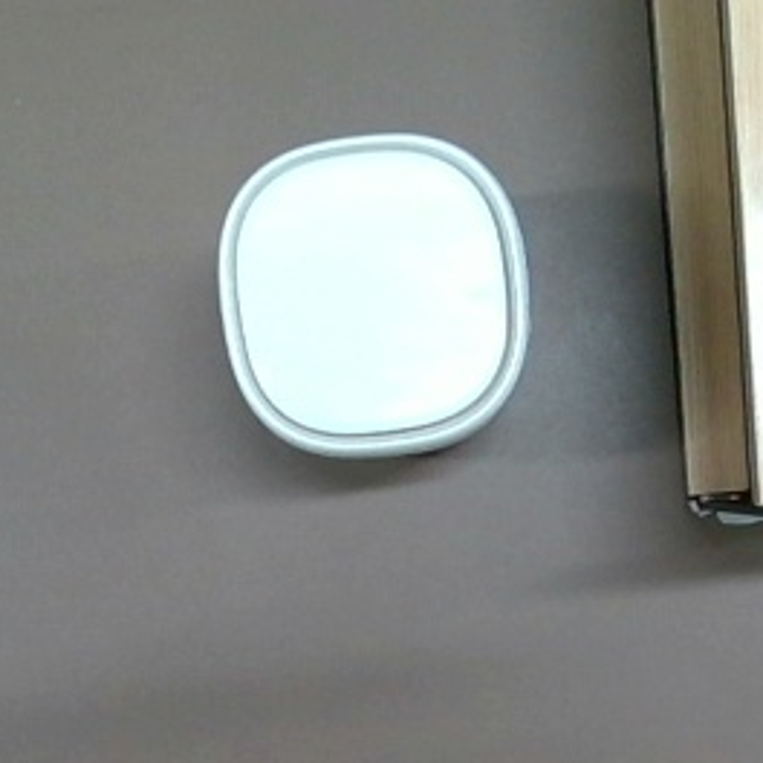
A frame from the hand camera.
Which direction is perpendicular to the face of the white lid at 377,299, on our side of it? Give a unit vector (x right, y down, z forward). [-0.10, -0.09, -0.99]
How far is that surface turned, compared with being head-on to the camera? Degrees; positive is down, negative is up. -9
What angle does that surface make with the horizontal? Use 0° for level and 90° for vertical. 1°.
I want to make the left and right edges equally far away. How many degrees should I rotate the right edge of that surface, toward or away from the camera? Turn it 6° away from the camera.
